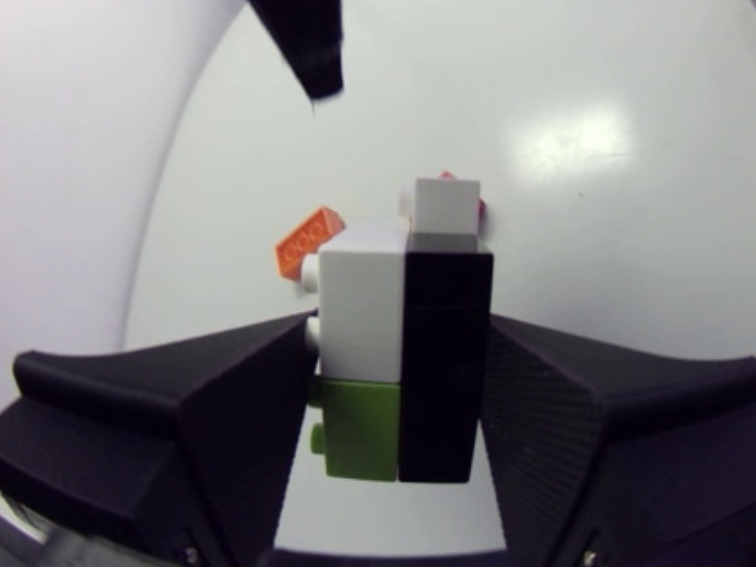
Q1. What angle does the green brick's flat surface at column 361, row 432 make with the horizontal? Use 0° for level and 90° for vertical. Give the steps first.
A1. Normal (right, down, forward): x=-0.11, y=0.27, z=-0.96
Up: x=-0.60, y=-0.22, z=-0.77
Result: 42°

